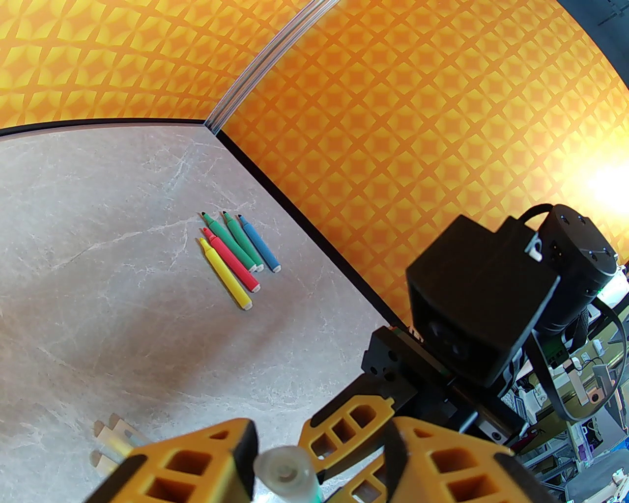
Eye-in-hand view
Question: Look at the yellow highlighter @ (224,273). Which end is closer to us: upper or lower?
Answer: Lower.

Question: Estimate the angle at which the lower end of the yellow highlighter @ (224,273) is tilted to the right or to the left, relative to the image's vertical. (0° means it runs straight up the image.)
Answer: 35° right.

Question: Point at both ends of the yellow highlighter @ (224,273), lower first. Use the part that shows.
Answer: (249,308) and (200,238)

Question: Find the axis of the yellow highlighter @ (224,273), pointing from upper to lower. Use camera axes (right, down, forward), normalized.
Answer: (0.62, 0.77, -0.17)

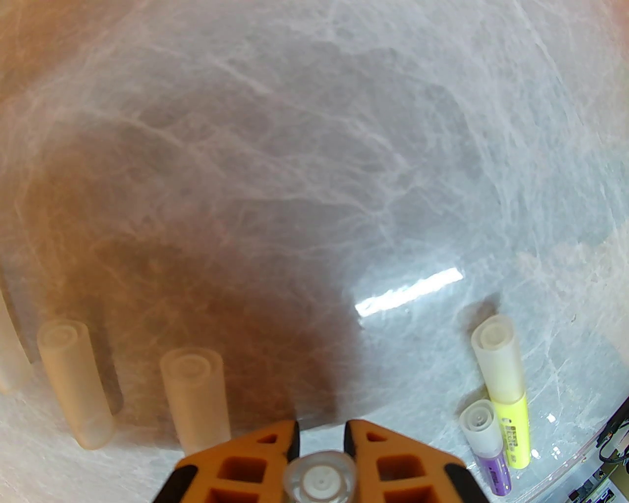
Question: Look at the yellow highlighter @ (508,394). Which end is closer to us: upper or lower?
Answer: Upper.

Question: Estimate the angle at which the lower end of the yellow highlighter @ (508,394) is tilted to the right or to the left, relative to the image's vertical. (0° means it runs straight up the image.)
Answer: 13° right.

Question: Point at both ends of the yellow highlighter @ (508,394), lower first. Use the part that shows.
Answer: (521,468) and (486,318)

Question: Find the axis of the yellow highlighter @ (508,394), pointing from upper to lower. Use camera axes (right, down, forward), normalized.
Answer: (0.53, 0.78, 0.32)

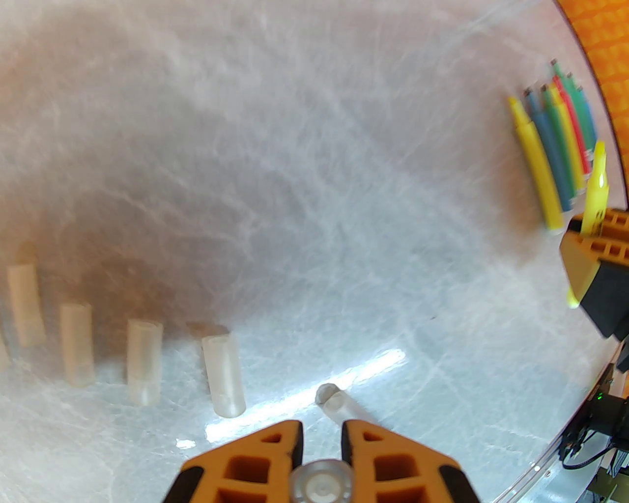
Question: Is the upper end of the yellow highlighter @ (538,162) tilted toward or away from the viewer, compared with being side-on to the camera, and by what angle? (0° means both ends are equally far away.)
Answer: 10° toward.

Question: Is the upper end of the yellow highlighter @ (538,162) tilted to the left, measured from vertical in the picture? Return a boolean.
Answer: True

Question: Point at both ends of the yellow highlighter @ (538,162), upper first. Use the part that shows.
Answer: (511,96) and (557,231)

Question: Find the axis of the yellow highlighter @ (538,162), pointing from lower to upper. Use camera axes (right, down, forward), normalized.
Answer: (-0.44, -0.88, -0.17)

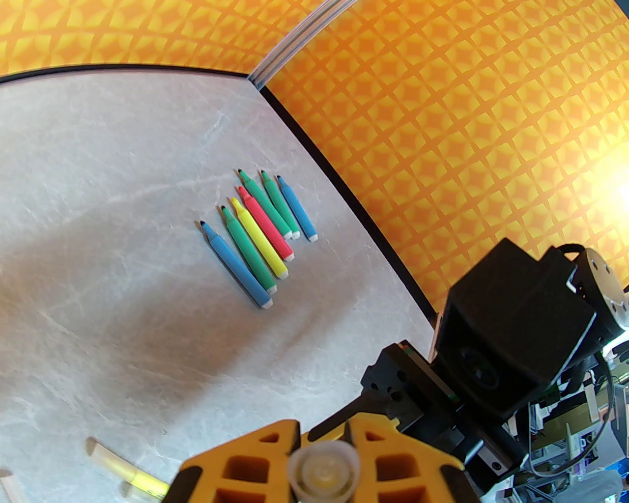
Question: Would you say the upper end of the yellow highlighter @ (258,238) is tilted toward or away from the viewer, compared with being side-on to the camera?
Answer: Away.

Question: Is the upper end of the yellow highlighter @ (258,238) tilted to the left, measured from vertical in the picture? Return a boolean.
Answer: True

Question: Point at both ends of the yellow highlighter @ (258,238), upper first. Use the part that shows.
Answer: (232,197) and (285,278)

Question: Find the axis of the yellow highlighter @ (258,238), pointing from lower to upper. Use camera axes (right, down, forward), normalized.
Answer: (-0.56, -0.83, 0.07)

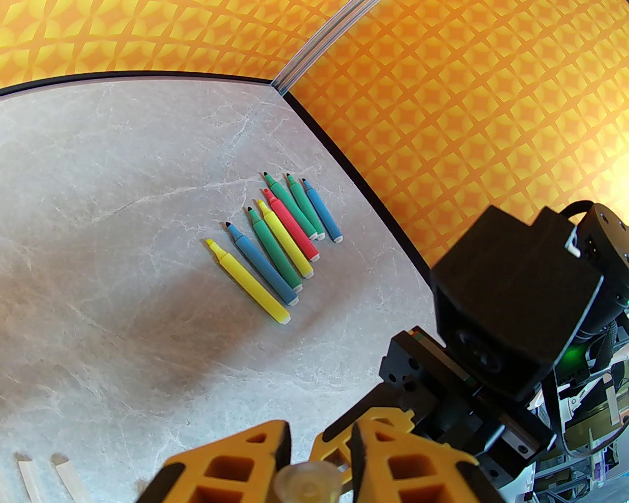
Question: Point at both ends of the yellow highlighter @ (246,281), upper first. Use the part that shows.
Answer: (206,239) and (288,322)

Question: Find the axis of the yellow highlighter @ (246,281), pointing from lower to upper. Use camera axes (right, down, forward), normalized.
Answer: (-0.69, -0.72, -0.12)

